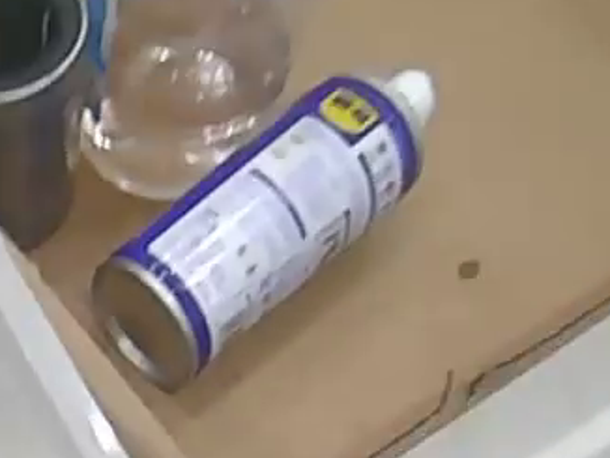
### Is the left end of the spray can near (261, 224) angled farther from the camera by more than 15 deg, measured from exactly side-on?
no

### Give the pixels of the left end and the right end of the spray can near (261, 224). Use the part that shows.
(121, 355) and (426, 72)

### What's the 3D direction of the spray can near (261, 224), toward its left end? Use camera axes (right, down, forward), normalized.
(-0.64, 0.57, -0.52)

